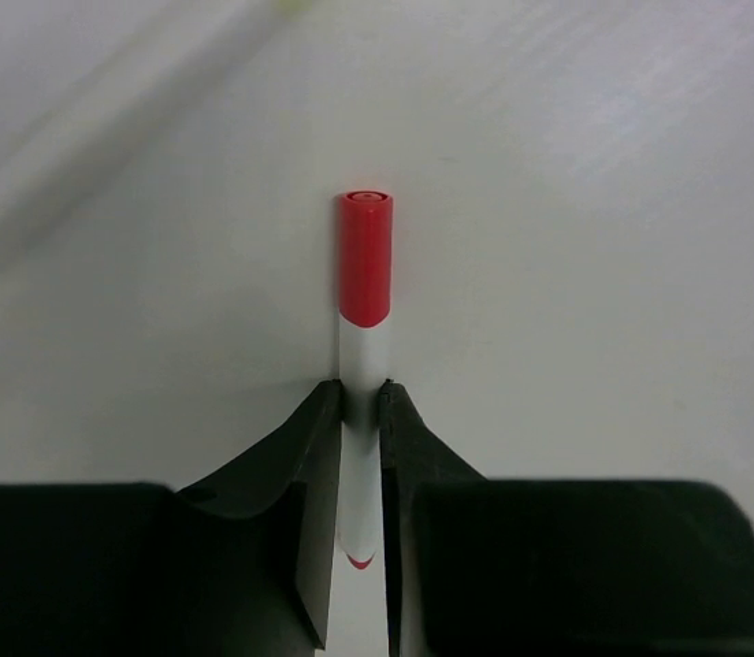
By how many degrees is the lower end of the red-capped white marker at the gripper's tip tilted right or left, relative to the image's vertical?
1 degree left.
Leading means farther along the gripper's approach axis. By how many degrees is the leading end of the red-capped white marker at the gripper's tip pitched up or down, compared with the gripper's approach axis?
69 degrees up.
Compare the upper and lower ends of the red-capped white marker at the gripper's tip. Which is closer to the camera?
The upper end.
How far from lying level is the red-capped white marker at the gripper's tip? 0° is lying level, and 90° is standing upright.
1 degree.
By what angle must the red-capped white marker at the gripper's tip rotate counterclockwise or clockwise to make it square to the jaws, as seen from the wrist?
Turn it 3 degrees counterclockwise.
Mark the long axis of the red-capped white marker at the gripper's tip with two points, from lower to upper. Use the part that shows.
<358, 568> and <366, 190>
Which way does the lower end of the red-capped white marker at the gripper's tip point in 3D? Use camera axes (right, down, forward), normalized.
x=-0.03, y=0.88, z=0.48
